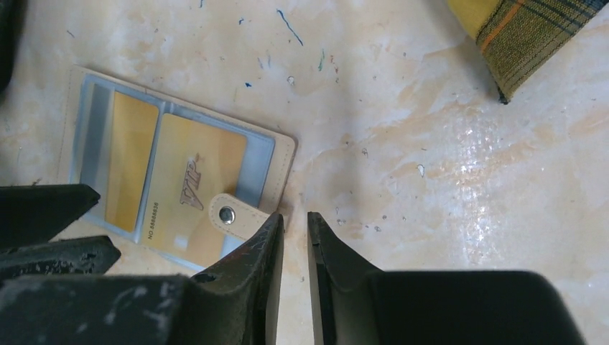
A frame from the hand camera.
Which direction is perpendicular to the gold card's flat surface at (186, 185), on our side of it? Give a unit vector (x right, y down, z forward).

(-0.22, 0.08, -0.97)

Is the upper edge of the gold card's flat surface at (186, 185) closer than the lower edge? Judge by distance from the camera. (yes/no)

Yes

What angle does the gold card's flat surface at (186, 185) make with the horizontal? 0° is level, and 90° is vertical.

3 degrees

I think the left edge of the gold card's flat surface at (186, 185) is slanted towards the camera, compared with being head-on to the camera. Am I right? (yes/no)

No

